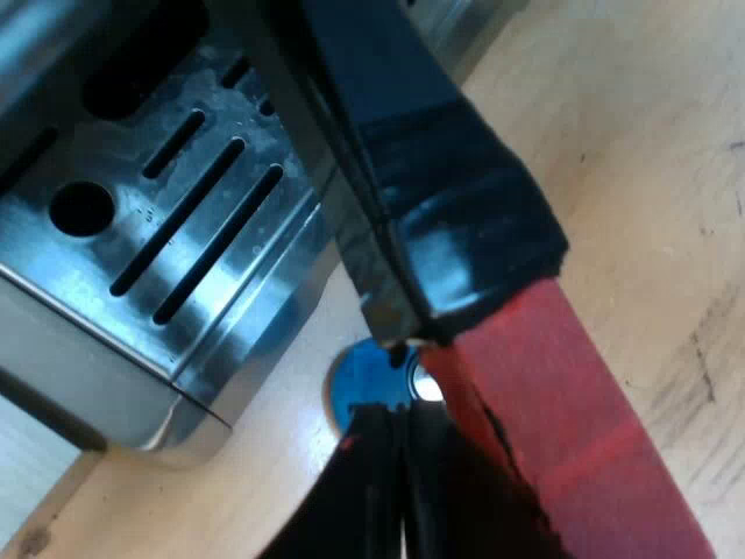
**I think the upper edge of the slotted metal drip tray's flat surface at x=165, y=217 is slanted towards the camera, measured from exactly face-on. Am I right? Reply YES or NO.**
NO

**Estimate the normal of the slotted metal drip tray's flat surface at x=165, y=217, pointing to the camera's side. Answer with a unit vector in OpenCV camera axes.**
[0.23, -0.26, -0.94]

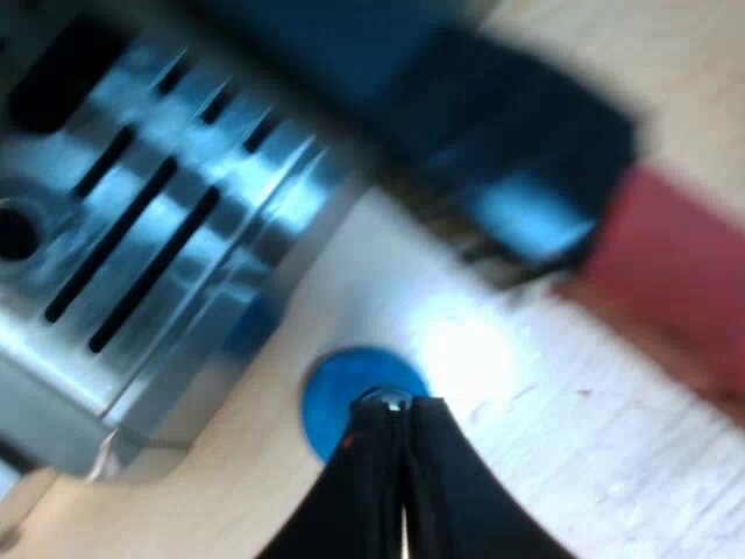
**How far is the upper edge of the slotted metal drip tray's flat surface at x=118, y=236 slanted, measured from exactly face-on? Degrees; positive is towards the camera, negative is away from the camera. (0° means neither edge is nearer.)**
-10

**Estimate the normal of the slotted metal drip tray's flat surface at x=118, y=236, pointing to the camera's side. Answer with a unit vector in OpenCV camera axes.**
[0.11, -0.11, -0.99]

